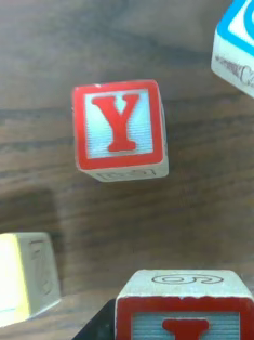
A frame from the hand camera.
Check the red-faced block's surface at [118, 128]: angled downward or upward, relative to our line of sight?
up
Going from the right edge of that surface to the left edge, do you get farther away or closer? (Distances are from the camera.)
farther away
